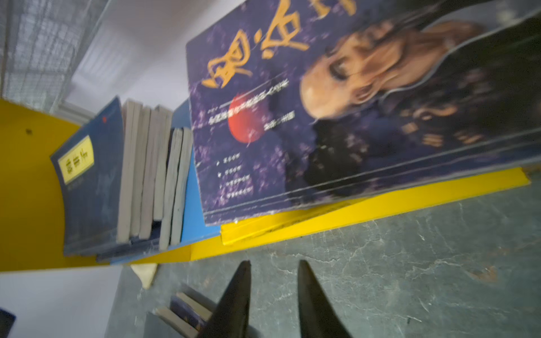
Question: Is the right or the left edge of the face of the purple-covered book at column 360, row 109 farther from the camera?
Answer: The left edge.

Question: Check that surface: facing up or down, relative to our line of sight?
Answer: Up.

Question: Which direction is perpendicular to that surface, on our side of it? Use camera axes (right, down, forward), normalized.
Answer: x=-0.54, y=-0.15, z=-0.83

